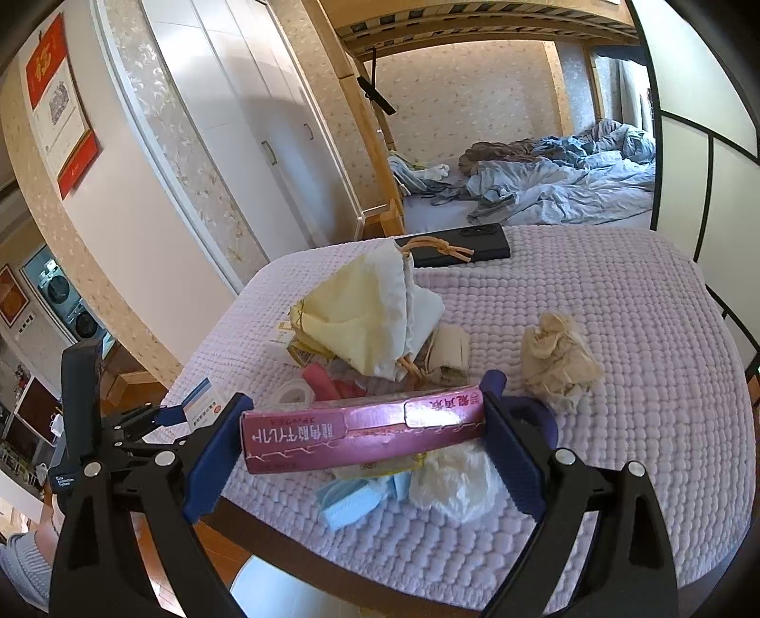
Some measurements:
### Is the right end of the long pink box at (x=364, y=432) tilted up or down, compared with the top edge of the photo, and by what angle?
7° up

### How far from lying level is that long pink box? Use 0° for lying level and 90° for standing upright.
23°

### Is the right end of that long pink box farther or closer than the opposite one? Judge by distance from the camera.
farther

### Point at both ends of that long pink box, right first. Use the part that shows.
(x=485, y=410) and (x=241, y=441)

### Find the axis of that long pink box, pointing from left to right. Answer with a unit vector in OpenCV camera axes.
(0.97, -0.07, 0.22)

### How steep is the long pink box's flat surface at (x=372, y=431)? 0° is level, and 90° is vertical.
44°

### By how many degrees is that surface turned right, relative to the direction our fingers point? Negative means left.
10

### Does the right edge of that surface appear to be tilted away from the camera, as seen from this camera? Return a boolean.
true

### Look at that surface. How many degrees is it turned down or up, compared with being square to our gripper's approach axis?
29° up

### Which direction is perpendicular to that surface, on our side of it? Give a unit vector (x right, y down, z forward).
(0.20, -0.28, -0.94)

